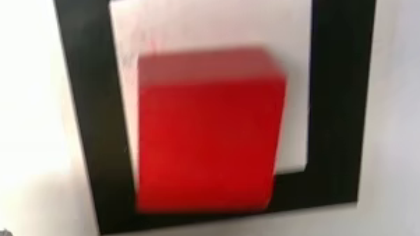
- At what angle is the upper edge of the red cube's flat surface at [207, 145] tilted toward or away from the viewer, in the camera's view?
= 20 degrees toward
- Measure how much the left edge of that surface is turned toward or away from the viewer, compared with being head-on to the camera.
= 6 degrees toward
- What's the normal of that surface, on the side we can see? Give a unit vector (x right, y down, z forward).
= (0.10, 0.30, -0.95)
